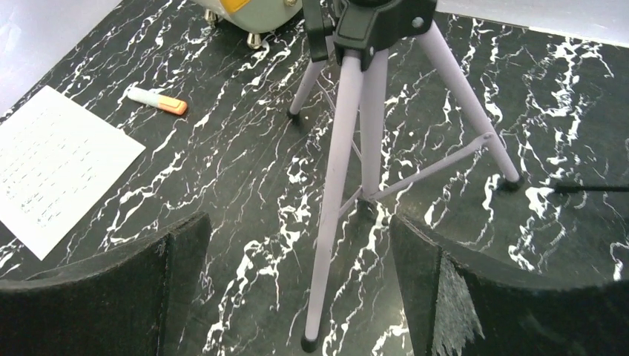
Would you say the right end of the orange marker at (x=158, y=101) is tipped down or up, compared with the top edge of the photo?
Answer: Down
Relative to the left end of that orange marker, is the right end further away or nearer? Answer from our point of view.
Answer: Nearer
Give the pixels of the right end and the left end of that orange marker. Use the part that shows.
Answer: (x=186, y=109) and (x=127, y=91)
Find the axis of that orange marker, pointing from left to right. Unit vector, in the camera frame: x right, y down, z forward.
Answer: x=0.89, y=0.30, z=-0.34
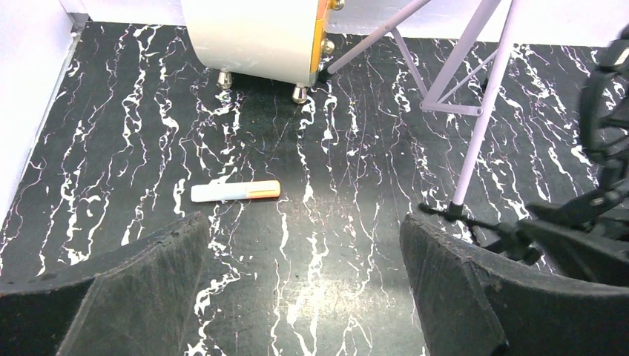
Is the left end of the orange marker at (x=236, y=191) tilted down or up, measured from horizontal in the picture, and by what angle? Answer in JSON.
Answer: {"direction": "down", "degrees": 3}
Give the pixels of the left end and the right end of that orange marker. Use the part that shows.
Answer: (x=190, y=194) and (x=280, y=188)
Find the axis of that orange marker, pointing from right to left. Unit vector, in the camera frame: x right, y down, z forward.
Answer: x=-0.99, y=0.06, z=-0.12
